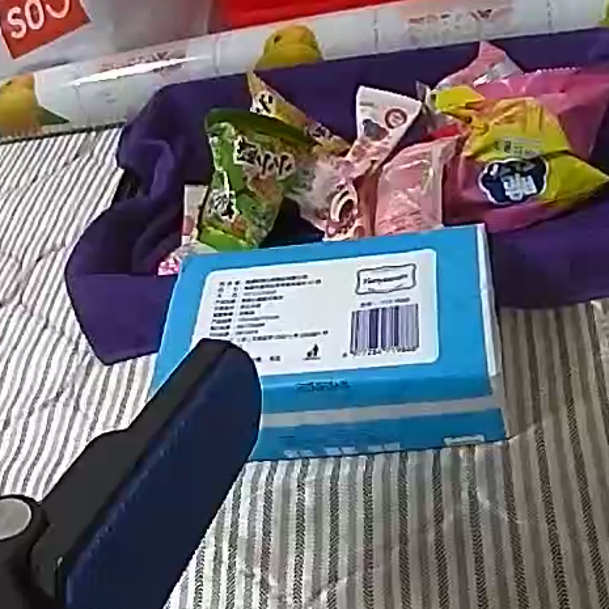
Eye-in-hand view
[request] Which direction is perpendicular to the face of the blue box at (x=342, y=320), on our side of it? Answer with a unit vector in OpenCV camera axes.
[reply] [-0.28, -0.62, -0.73]
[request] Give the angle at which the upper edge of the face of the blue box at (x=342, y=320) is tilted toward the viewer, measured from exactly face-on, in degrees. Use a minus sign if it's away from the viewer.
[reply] -39
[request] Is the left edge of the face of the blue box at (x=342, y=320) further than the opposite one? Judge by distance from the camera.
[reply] Yep
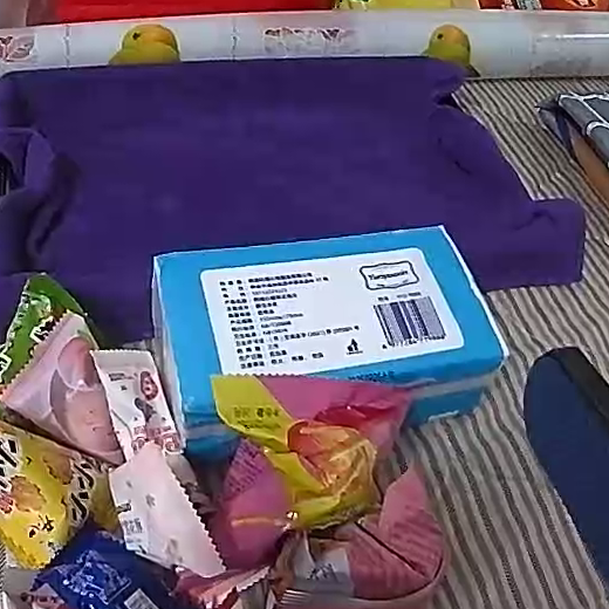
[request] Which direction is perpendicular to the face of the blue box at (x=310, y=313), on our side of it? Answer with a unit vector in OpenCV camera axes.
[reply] [0.16, -0.61, -0.77]
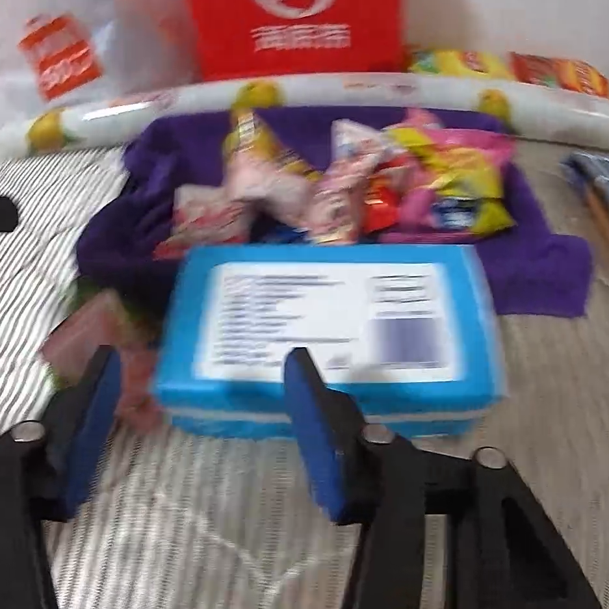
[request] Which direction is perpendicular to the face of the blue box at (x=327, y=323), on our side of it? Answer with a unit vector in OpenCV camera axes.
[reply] [0.00, -0.56, -0.83]
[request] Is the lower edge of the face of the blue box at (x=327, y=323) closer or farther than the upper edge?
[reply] Closer
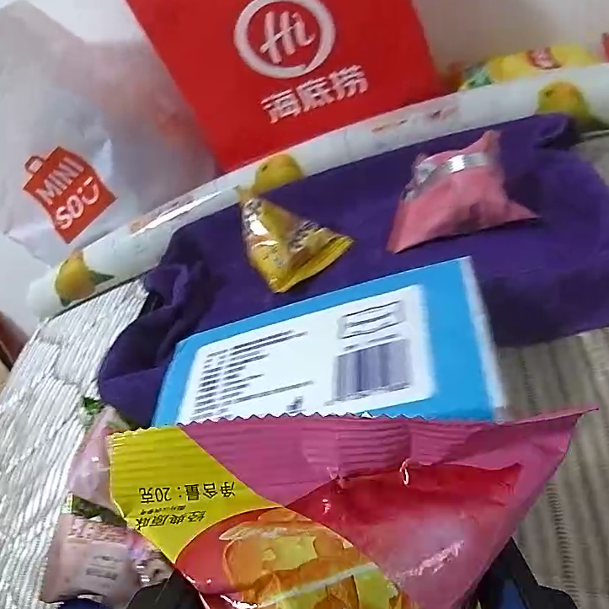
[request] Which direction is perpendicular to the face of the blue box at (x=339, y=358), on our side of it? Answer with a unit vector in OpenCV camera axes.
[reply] [-0.41, -0.71, -0.57]
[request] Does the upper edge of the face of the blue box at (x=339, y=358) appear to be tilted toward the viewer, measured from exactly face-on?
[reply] Nope
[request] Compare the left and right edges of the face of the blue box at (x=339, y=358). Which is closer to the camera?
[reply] Right
